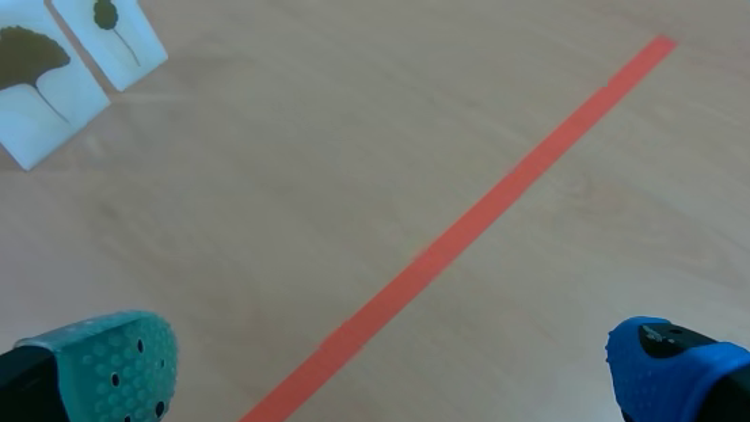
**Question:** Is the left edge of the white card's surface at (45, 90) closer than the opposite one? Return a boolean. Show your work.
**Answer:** Normal (right, down, forward): [0.77, 0.32, -0.54]
Result: True

